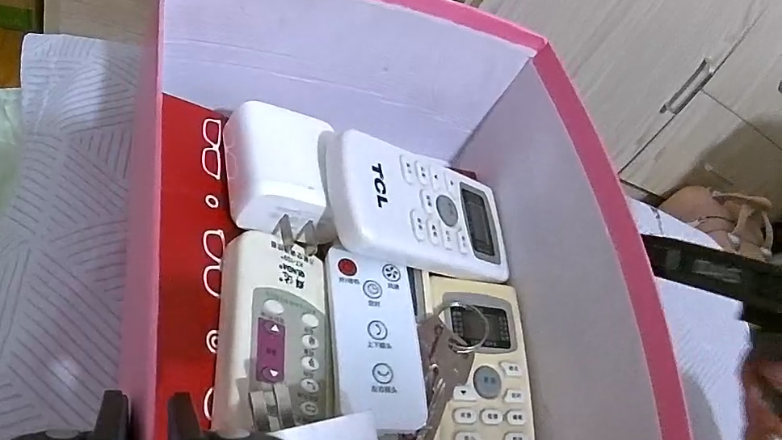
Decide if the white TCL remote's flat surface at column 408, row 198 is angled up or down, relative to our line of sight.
Up
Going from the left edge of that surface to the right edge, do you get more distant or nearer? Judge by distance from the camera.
More distant
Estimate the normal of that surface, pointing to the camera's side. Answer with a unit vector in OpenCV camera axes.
x=0.72, y=-0.37, z=-0.59
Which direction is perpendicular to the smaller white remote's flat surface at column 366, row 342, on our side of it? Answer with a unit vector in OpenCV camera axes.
x=0.47, y=-0.60, z=-0.64
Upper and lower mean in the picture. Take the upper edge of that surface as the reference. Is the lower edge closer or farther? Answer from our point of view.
Closer
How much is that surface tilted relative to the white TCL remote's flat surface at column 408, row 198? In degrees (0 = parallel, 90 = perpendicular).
20°
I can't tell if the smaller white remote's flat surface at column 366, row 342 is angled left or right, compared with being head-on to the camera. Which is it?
Right
